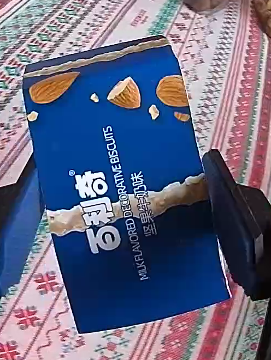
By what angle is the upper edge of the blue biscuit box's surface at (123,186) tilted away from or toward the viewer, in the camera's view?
toward by 4 deg
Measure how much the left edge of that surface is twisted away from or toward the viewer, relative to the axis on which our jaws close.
toward by 2 deg
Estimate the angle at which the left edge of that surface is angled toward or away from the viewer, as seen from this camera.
toward by 2 deg
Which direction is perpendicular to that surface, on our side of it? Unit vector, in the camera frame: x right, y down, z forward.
x=0.07, y=0.06, z=-1.00
